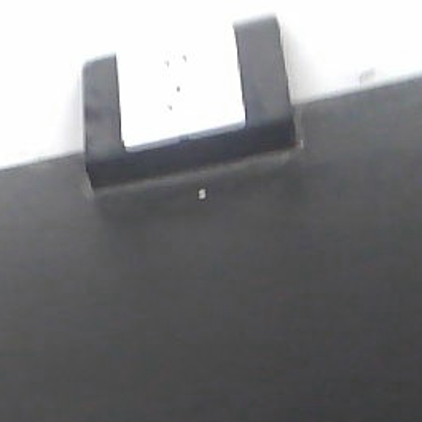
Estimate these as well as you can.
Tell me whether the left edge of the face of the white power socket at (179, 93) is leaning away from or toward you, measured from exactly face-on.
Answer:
away from me
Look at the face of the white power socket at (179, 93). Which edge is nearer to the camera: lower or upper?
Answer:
the lower edge
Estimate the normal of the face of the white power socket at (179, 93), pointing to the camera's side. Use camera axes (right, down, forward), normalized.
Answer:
(-0.19, -0.52, -0.83)
